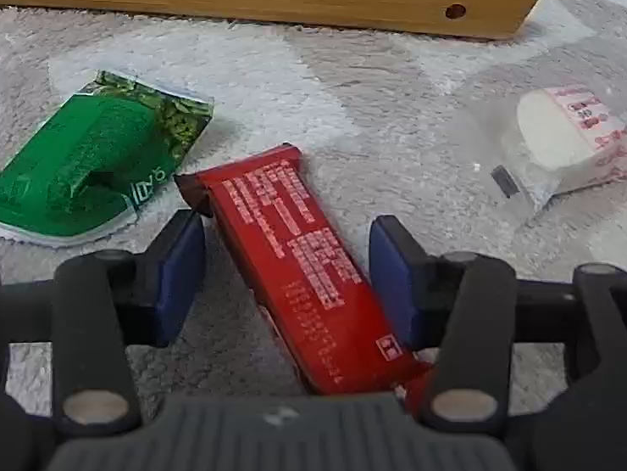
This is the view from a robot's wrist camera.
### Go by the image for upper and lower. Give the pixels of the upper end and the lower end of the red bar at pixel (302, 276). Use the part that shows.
(231, 148) and (376, 402)

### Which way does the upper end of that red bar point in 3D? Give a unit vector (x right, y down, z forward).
[-0.46, -0.77, 0.45]

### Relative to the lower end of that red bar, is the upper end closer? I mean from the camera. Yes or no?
no

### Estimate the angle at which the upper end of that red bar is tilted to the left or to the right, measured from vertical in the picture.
left by 30°

